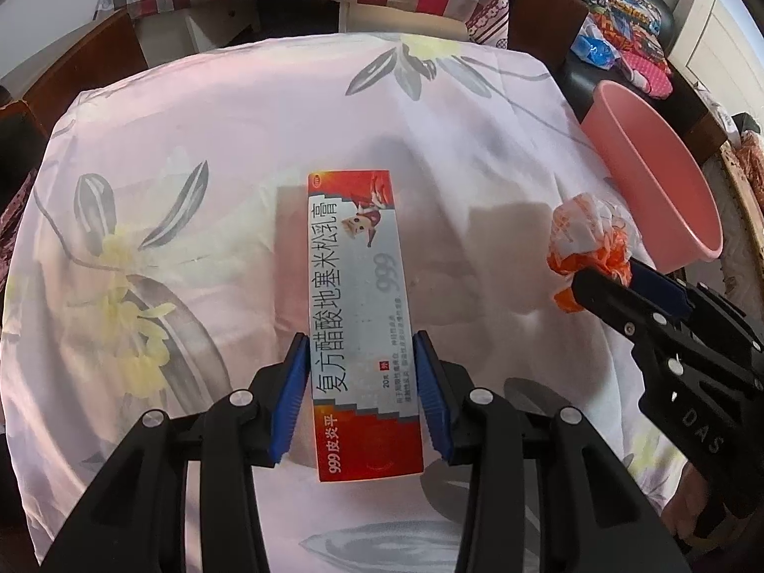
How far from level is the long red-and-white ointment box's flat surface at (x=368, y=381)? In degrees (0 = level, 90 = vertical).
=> 5 degrees
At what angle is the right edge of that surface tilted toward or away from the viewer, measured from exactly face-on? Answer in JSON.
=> {"direction": "away", "degrees": 4}
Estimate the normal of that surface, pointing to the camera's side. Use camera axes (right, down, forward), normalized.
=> [0.11, -0.37, -0.92]
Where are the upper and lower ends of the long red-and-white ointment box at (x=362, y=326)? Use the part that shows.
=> (x=354, y=170) and (x=371, y=480)
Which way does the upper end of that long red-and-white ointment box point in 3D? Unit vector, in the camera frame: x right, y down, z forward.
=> [-0.08, -0.94, 0.34]
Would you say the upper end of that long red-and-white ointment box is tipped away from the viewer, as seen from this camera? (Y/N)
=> Y
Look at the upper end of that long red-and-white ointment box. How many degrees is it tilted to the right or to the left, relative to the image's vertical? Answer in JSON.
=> {"direction": "left", "degrees": 3}
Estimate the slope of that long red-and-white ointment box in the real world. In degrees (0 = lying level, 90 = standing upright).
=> 3 degrees
